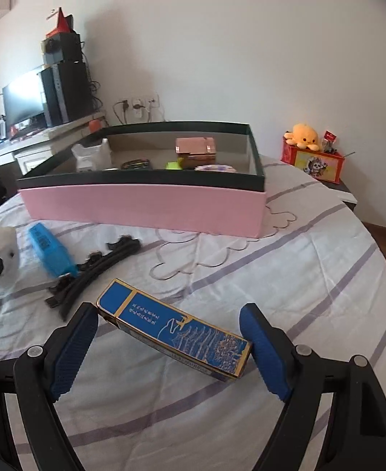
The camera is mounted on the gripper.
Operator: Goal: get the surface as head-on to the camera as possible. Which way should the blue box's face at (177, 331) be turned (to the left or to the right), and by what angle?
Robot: Turn it left by 2 deg.
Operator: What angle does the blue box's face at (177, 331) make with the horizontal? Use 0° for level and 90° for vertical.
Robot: 9 deg.
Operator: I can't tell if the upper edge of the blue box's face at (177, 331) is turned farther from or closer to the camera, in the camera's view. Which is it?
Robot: Farther.
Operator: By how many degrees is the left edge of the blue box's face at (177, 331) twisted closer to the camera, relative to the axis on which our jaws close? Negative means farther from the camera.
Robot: -1
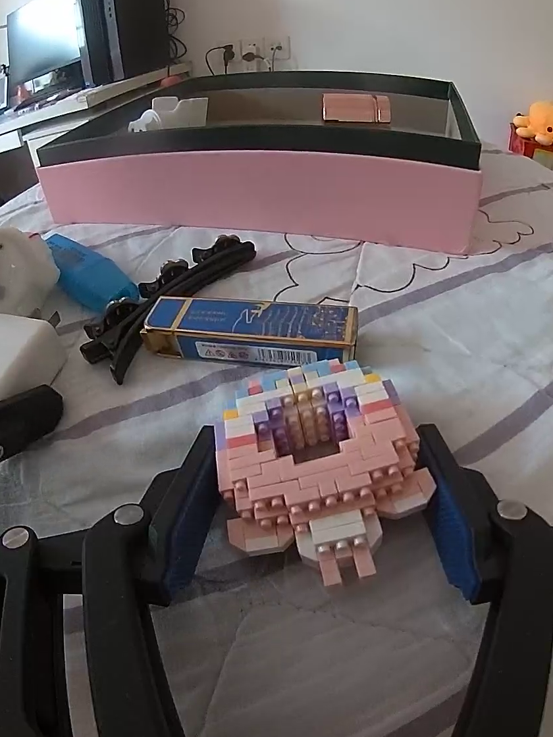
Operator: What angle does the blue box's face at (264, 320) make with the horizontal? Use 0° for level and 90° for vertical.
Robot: 3 deg.
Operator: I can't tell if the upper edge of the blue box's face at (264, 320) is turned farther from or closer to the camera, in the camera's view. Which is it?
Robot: Farther.
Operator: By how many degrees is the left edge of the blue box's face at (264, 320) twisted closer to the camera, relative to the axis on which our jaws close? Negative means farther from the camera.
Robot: -3
